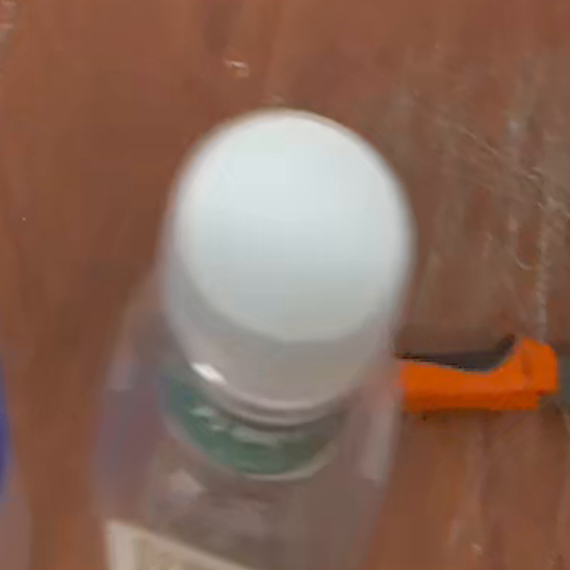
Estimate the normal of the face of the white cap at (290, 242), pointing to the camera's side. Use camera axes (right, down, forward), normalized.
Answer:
(0.14, -0.36, -0.92)
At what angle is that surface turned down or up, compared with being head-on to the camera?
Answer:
up by 24 degrees
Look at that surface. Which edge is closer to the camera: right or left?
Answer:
left
